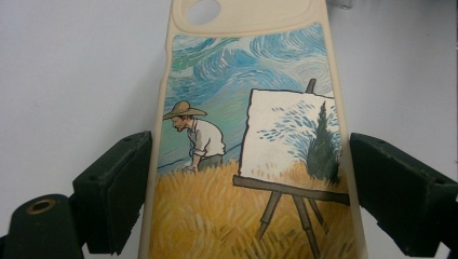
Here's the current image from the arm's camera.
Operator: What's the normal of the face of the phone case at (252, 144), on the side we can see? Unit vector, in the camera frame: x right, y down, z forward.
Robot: (-0.01, -0.38, -0.92)
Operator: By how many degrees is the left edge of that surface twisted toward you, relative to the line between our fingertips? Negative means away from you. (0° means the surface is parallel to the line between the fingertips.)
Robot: -1
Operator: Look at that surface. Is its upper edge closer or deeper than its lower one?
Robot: deeper
